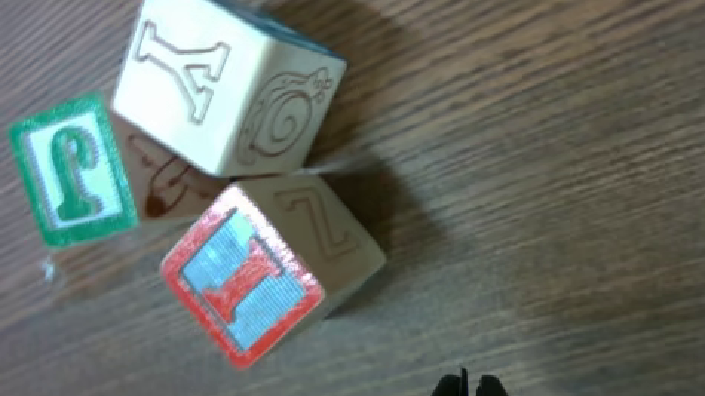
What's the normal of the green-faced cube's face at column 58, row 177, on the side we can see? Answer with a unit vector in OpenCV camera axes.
[-0.46, 0.11, -0.88]
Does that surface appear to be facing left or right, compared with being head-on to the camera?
left
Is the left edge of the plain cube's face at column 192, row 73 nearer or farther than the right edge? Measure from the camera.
farther
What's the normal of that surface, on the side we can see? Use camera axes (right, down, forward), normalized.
[-0.46, 0.12, -0.88]
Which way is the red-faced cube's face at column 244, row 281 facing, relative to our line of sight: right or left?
left
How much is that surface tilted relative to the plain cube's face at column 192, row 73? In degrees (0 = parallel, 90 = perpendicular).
4 degrees
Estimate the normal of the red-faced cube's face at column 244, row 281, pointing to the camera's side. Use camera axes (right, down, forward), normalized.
[-0.40, 0.10, -0.91]
